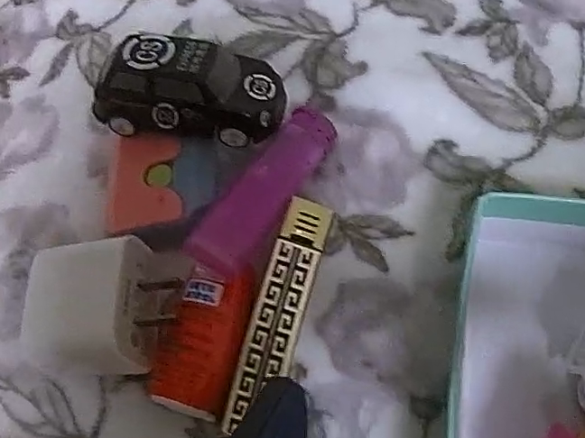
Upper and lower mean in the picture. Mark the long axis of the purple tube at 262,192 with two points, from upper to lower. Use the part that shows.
326,116 and 202,269
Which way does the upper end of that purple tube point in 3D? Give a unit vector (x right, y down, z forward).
[0.45, -0.63, 0.63]
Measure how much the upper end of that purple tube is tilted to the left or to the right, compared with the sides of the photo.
39 degrees to the right
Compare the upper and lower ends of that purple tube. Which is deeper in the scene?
the upper end
